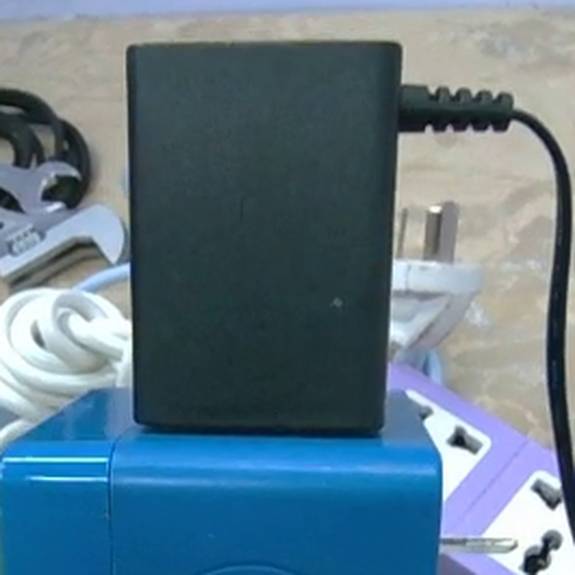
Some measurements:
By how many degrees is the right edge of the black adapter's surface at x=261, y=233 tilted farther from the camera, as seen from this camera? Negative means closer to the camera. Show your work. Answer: Normal (right, down, forward): x=0.00, y=-0.03, z=-1.00
Result: -1
